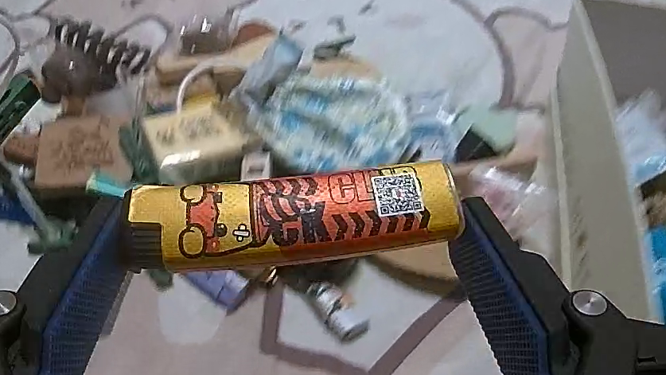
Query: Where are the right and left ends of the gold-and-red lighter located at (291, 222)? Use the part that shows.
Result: (460, 195) and (120, 237)
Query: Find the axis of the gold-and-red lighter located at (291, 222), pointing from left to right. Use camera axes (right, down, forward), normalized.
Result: (0.99, -0.13, 0.11)
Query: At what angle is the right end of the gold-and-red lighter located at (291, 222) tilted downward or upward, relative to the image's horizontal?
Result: 7 degrees up
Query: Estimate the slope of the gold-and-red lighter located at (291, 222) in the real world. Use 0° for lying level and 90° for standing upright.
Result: 1 degree
